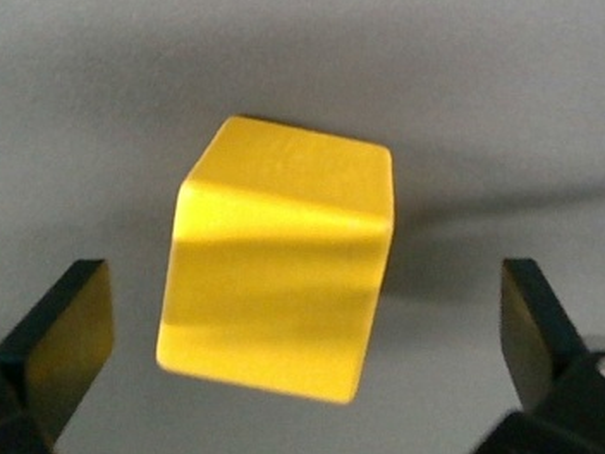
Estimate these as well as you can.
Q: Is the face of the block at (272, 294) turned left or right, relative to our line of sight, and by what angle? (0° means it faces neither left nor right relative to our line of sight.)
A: 7° left.
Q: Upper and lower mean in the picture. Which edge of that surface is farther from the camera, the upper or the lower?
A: The lower edge.
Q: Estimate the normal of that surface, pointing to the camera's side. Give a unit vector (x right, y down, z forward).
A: (-0.07, 0.47, -0.88)
